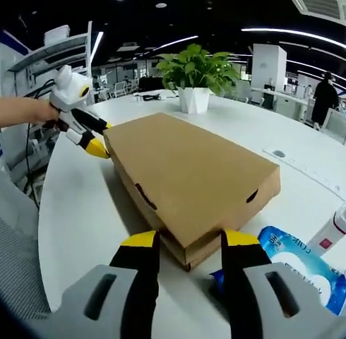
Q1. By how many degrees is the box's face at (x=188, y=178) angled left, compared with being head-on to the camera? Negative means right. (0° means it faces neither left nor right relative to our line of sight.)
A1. 2

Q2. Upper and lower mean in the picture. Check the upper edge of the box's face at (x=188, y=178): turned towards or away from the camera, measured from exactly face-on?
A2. away

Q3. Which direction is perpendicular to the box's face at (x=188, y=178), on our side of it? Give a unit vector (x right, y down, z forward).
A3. x=-0.09, y=-0.78, z=-0.62

